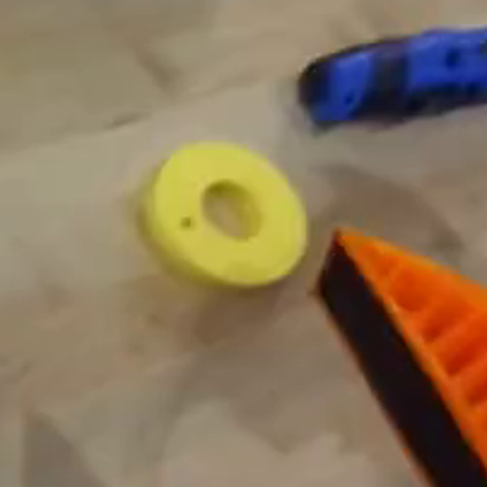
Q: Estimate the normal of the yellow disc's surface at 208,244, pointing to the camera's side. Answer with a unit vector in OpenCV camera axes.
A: [0.48, -0.40, -0.78]
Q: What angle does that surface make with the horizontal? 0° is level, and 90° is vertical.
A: 1°.
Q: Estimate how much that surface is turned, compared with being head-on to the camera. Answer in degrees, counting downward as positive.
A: -27
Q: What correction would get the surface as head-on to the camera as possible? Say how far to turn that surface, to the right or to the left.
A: Turn it 29° left.
